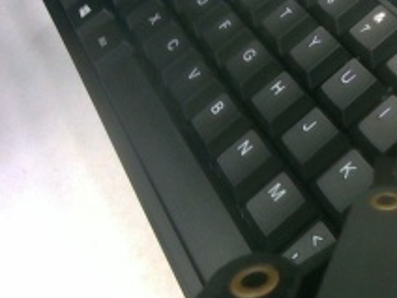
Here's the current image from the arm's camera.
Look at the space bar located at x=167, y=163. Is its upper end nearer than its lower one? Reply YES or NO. NO
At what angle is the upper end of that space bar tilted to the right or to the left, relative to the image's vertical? 30° to the left
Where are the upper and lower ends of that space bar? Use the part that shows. x=102, y=50 and x=228, y=267
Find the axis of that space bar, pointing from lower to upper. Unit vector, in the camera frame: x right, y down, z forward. (-0.40, -0.66, 0.64)
